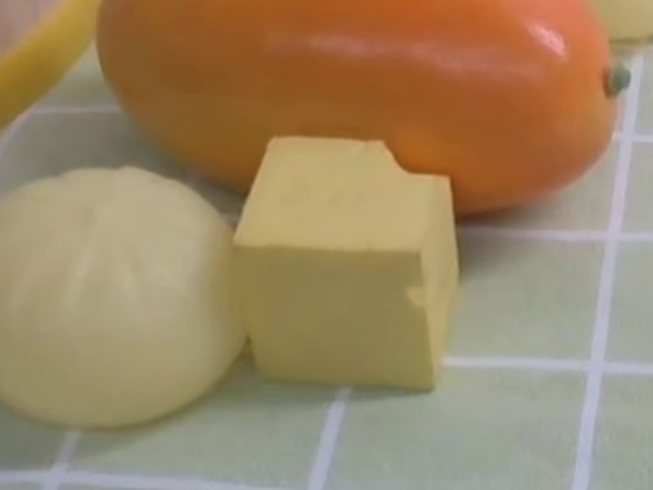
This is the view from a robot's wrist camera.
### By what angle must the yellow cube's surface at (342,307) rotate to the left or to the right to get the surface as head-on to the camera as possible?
turn it 15 degrees right

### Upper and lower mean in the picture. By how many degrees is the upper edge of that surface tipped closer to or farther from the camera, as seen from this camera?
41 degrees closer

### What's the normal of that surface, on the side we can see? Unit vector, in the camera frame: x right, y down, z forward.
x=-0.20, y=0.62, z=-0.76

